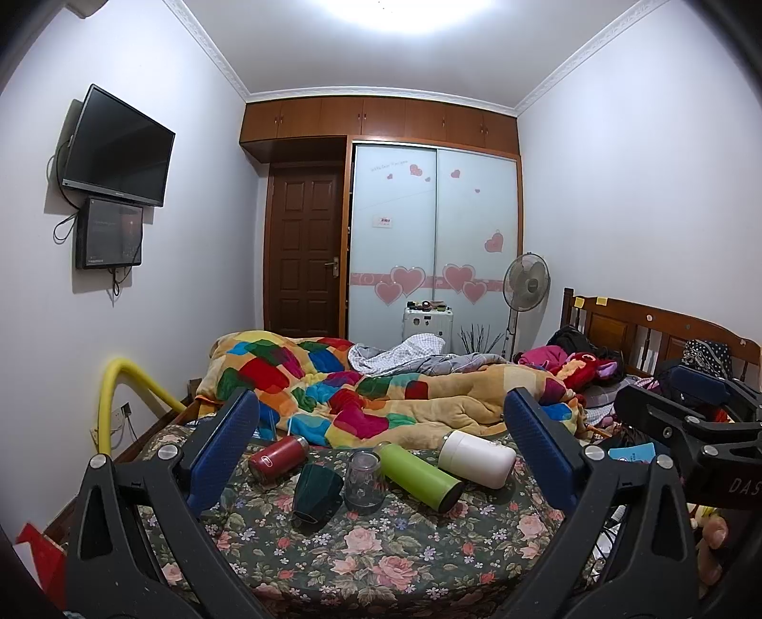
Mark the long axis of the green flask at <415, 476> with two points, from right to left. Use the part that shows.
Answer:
<455, 504> and <377, 446>
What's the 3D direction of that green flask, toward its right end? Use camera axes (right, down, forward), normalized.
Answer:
[0.61, 0.19, -0.77]
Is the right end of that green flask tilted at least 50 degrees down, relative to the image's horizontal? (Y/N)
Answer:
N
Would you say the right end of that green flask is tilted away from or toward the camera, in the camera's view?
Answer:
toward
